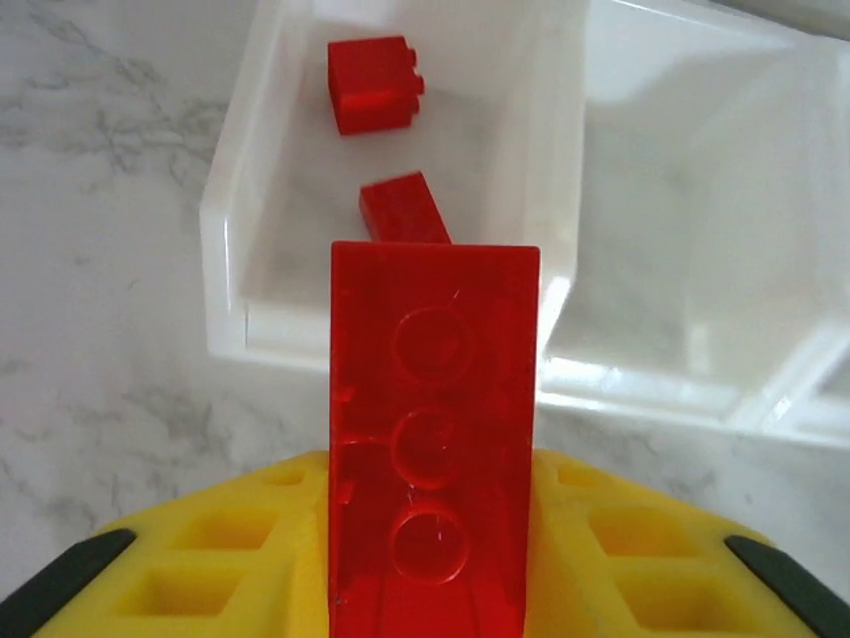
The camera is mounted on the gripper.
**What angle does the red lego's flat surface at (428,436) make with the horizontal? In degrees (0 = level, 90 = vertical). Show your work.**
Normal (right, down, forward): [0.04, -0.02, -1.00]
Up: [0.15, -0.23, -0.96]
Result: 14°

